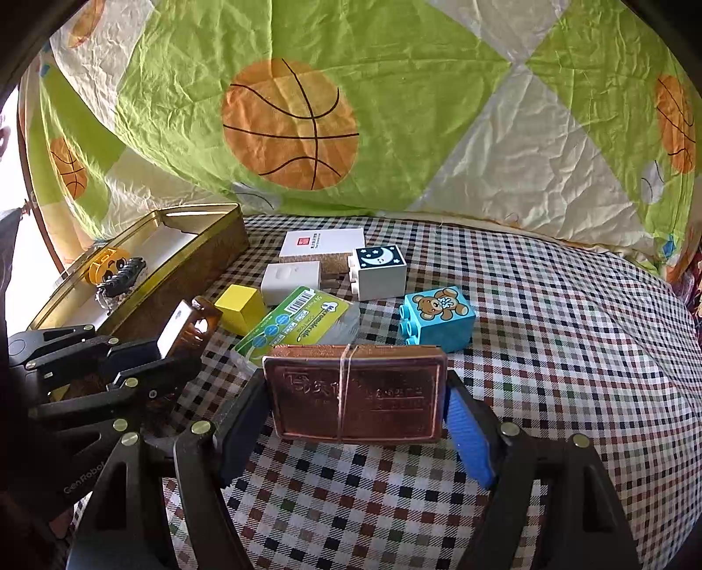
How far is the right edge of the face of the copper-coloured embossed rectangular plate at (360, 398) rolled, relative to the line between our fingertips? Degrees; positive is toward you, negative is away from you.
7
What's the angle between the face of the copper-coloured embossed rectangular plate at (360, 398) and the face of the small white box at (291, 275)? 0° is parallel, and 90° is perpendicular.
52 degrees
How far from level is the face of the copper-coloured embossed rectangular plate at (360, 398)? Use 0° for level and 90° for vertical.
53 degrees
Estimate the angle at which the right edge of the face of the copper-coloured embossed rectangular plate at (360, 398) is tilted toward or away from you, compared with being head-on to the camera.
6 degrees toward
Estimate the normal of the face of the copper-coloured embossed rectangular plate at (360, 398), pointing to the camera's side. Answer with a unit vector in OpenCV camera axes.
[-0.12, 0.04, -0.99]
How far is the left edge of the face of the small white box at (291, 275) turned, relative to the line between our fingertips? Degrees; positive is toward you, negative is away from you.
-2
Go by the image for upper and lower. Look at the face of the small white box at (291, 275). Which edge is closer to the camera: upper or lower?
lower
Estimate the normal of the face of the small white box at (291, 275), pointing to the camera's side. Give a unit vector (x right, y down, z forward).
[-0.04, -0.76, -0.65]
